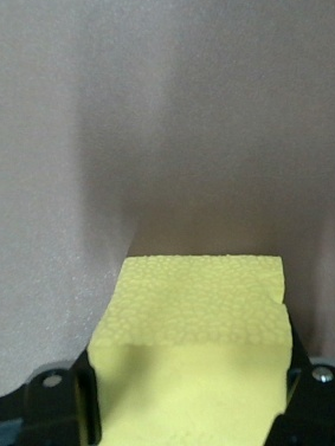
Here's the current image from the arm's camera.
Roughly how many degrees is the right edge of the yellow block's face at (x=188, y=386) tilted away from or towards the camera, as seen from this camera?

towards by 6 degrees

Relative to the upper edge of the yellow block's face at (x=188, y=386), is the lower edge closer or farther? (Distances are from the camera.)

farther

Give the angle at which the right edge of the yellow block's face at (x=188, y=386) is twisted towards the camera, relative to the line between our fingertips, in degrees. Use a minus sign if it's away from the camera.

1

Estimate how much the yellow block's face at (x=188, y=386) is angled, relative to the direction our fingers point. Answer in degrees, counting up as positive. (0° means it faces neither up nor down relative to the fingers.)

-4

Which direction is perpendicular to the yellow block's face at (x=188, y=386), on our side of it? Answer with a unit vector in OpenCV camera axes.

(-0.14, 0.30, -0.94)

